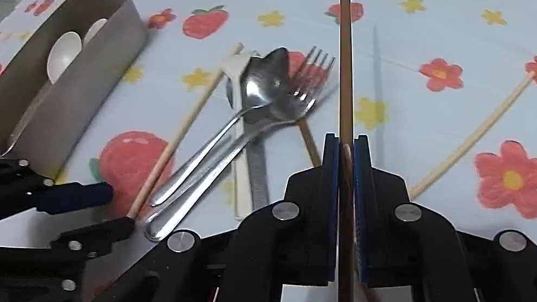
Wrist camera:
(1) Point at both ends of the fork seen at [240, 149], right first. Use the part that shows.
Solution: [337, 61] and [145, 236]
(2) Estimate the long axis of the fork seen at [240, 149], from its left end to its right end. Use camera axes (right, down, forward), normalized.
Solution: (0.73, -0.68, 0.08)
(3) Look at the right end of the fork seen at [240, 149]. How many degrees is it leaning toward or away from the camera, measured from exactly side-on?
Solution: away by 1 degree
